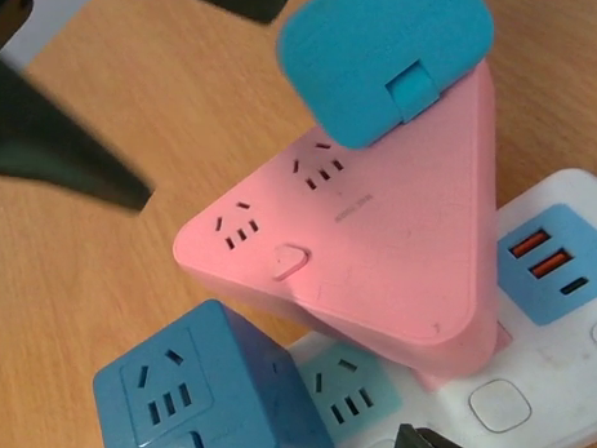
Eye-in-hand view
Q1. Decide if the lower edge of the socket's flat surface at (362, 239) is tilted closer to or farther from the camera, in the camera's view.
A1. Closer to the camera

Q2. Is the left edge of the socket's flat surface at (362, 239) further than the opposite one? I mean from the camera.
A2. Yes

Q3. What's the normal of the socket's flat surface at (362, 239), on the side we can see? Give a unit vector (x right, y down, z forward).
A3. (-0.41, -0.52, -0.74)

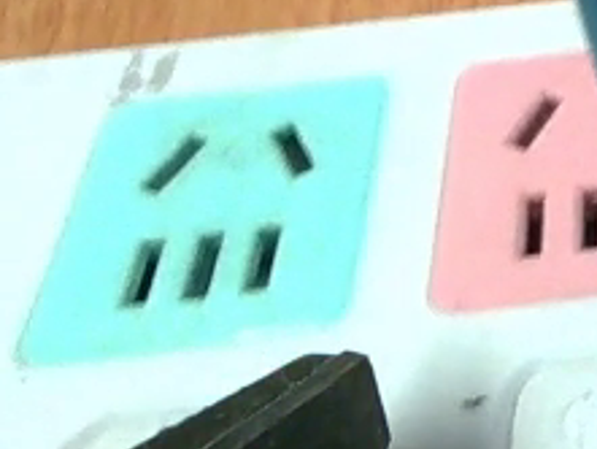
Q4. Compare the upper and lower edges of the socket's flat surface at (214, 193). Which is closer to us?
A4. The lower edge

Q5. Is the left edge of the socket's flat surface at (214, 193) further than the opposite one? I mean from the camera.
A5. Yes

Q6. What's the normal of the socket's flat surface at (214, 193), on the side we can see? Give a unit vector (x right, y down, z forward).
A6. (-0.40, -0.53, -0.75)

